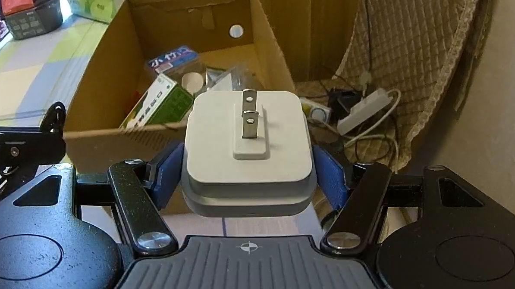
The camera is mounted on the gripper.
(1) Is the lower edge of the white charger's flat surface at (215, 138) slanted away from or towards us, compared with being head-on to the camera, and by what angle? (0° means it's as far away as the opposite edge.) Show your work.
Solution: Normal (right, down, forward): x=0.05, y=-0.59, z=-0.81
Result: 37 degrees towards us
